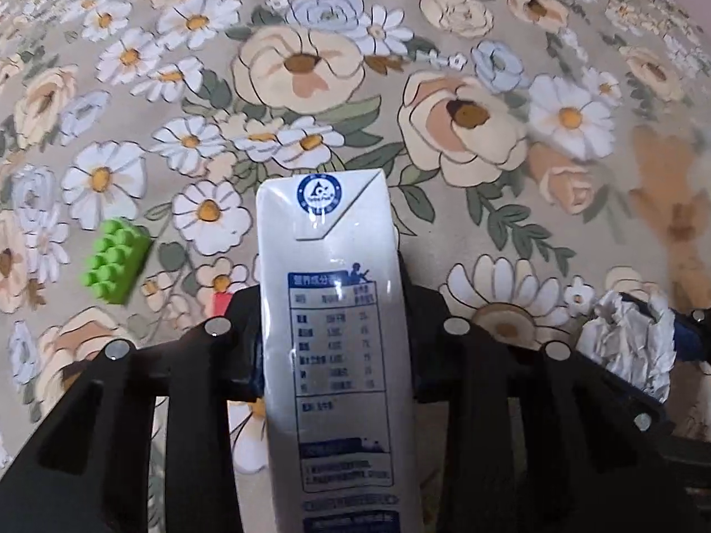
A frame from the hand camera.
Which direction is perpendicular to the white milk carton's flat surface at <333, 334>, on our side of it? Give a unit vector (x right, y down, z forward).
x=0.07, y=-0.22, z=-0.97
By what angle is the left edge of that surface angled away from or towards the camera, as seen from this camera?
towards by 1°
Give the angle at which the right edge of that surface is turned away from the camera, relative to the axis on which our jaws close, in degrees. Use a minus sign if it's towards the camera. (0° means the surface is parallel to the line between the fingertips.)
1
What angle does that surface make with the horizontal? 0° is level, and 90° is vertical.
2°
